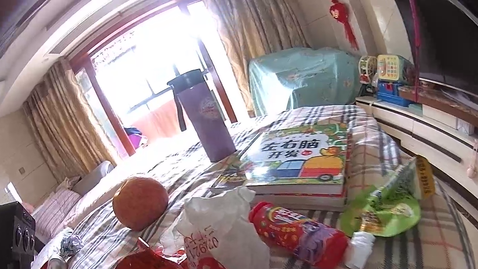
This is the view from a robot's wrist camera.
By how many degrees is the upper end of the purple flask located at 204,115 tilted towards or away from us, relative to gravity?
Towards by 1°
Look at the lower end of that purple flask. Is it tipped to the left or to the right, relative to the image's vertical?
Right
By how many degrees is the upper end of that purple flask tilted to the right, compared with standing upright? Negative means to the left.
-1
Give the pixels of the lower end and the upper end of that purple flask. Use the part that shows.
225,157 and 183,73
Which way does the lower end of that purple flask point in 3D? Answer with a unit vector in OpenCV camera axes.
x=0.39, y=0.89, z=0.23
